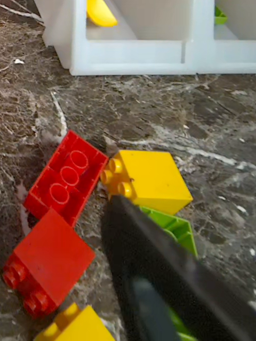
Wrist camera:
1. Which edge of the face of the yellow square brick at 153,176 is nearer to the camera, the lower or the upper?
Lower
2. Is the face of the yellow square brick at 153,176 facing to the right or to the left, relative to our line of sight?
Right
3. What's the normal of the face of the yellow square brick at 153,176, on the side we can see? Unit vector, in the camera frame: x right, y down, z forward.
[0.44, -0.49, -0.75]
